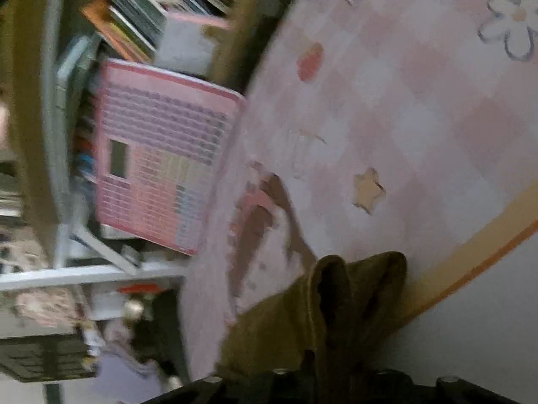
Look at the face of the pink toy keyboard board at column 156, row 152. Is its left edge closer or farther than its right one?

Farther

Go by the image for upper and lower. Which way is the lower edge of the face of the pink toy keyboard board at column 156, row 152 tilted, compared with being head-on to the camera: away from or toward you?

Away

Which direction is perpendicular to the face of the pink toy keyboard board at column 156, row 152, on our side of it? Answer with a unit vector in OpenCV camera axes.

x=-0.17, y=0.59, z=-0.79

